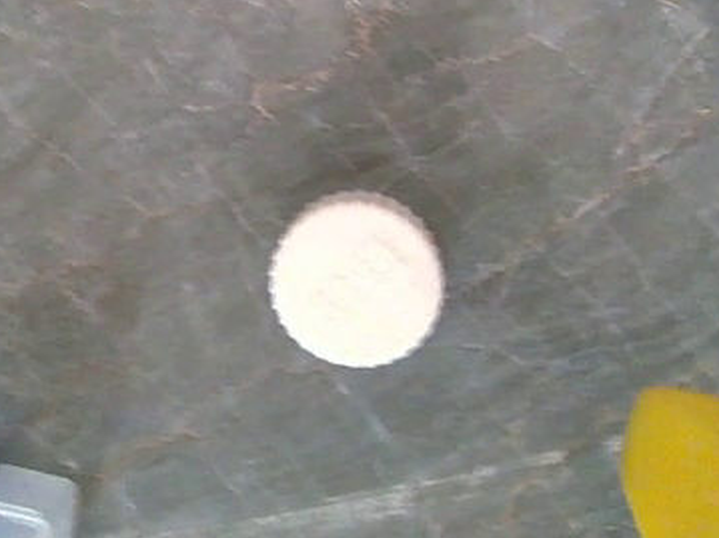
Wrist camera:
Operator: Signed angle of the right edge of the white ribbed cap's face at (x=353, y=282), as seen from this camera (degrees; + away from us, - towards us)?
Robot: -7
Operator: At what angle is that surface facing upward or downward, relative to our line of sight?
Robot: 16° downward
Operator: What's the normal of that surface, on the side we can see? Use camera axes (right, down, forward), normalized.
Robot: x=-0.11, y=0.26, z=-0.96
